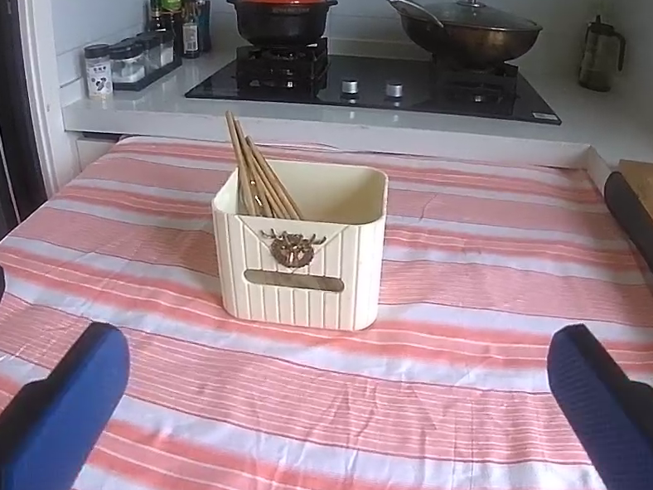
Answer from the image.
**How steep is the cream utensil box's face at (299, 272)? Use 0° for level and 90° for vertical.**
90 deg.

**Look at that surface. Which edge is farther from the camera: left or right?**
The left edge.

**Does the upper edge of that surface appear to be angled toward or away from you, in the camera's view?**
Toward.

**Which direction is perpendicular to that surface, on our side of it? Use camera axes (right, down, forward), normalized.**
(-0.13, 0.54, -0.83)

